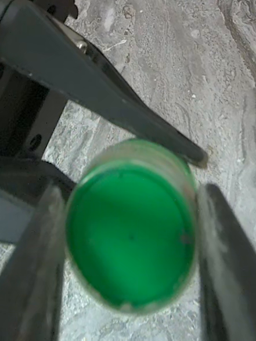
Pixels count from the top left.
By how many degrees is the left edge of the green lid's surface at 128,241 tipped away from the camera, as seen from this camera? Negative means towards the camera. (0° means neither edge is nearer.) 7
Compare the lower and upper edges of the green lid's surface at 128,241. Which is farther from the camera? Lower
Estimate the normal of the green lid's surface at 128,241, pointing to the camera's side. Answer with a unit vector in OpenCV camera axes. (-0.12, 0.25, -0.96)
